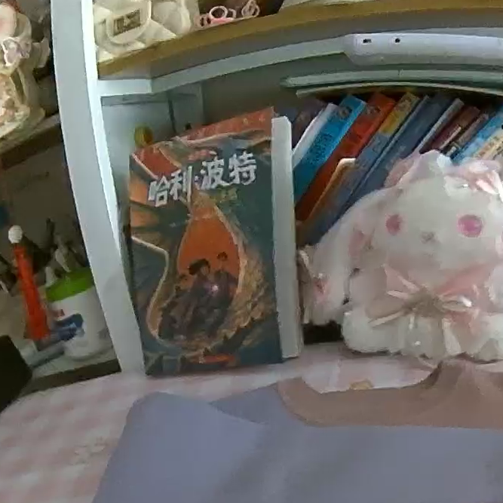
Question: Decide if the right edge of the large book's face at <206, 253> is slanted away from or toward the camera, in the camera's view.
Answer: Toward.

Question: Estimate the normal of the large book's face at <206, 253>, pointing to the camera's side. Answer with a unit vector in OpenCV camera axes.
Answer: [-0.52, 0.01, -0.85]

